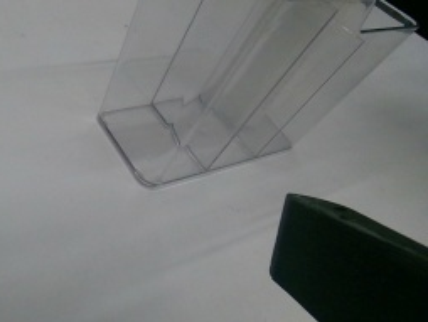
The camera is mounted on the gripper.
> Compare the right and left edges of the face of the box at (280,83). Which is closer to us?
The left edge.
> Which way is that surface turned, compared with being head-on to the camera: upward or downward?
Downward.
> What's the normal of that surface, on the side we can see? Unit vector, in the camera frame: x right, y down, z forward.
x=0.56, y=0.76, z=-0.33
